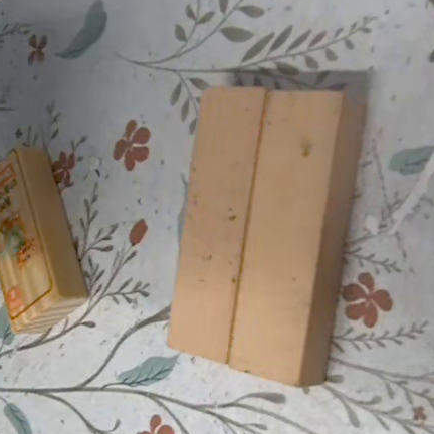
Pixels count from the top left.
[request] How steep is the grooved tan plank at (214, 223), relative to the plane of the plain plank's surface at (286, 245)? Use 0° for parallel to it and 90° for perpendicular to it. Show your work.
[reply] Ends: upper (230, 83); lower (199, 359)
Axis, lower to upper (right, down, forward): x=0.13, y=-0.99, z=0.06
Other normal: x=-0.61, y=-0.13, z=-0.78
Result: 0 deg
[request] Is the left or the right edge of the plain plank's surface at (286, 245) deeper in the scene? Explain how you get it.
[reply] Normal (right, down, forward): x=-0.61, y=-0.13, z=-0.78
Result: The left edge
